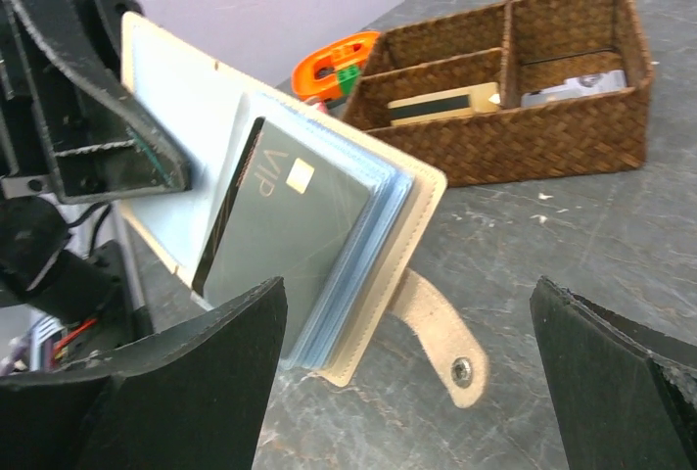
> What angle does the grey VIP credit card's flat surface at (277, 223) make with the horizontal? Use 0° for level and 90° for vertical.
46 deg
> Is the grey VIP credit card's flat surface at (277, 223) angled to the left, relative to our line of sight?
yes
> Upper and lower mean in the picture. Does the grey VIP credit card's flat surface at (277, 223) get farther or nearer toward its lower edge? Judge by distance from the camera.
farther
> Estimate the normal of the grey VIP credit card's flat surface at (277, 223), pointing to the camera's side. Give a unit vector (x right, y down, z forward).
(-0.52, 0.15, -0.84)
